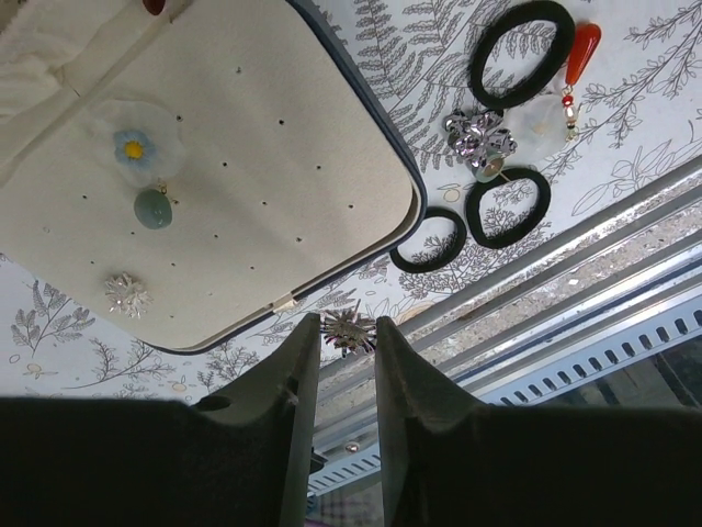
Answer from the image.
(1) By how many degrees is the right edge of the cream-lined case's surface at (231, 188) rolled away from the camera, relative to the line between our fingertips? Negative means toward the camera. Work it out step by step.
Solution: Normal (right, down, forward): [0.05, 0.64, -0.77]
Line between the fingertips: [1.00, 0.00, 0.00]
Result: 3
